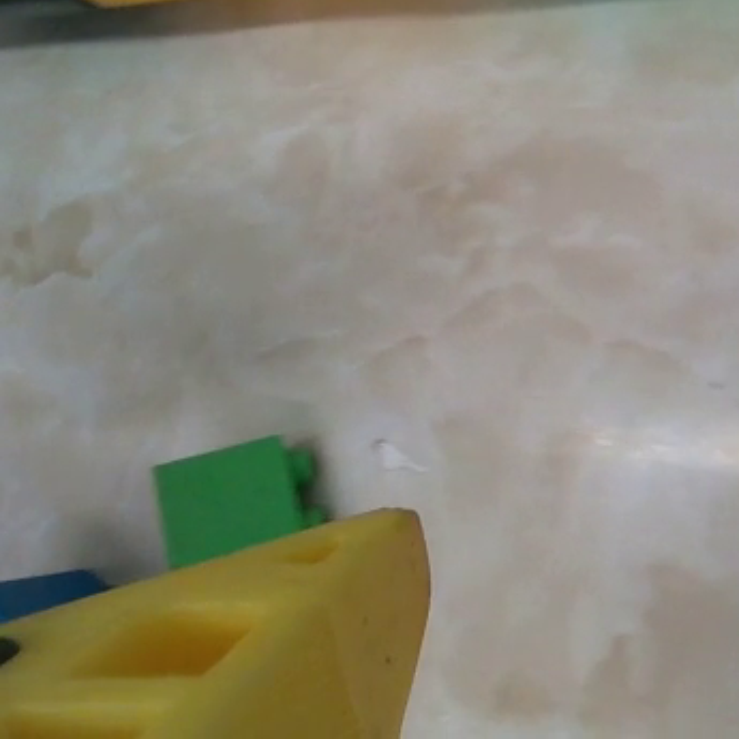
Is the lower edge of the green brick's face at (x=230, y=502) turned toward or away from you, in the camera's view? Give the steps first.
Normal (right, down, forward): (0.05, -0.32, -0.95)
Result: toward

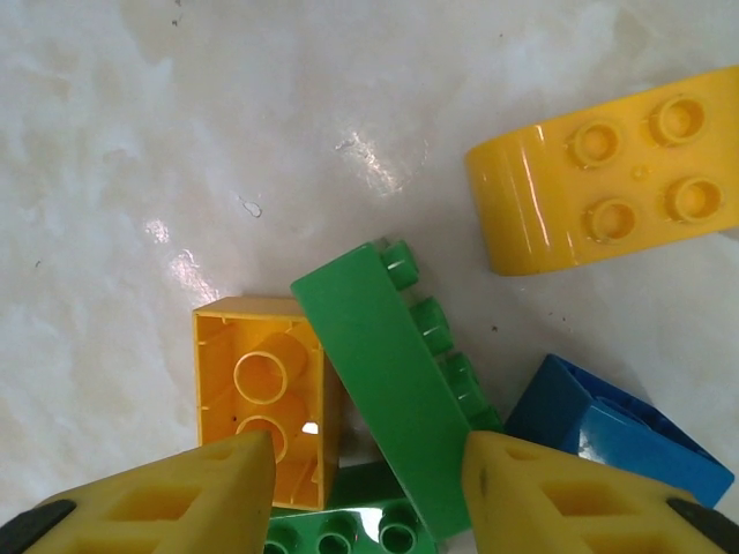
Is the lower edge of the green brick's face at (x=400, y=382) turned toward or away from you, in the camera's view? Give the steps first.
Normal (right, down, forward): (-0.12, 0.12, -0.99)
Result: away

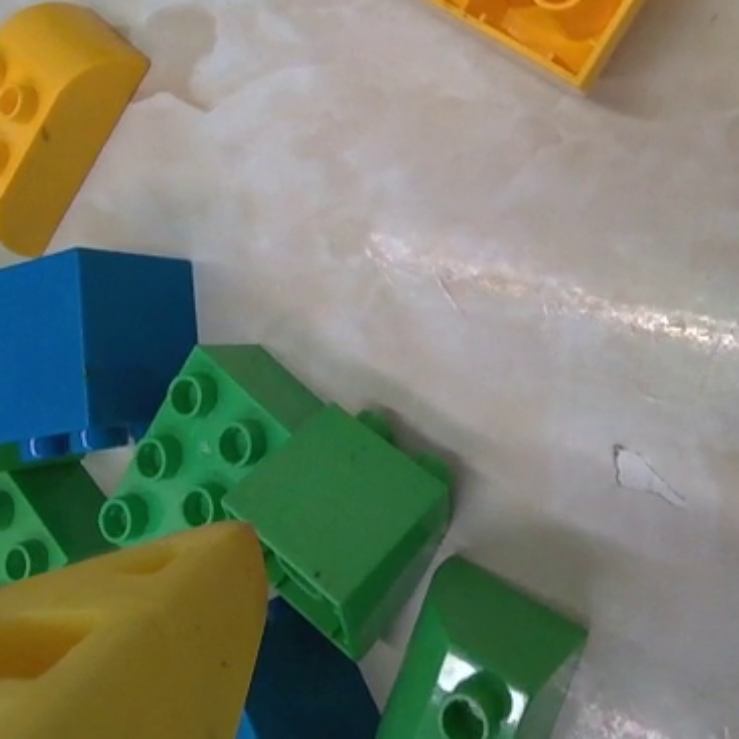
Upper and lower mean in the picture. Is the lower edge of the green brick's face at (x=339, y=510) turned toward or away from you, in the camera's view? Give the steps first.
Normal (right, down, forward): (-0.05, -0.59, -0.81)
Result: toward

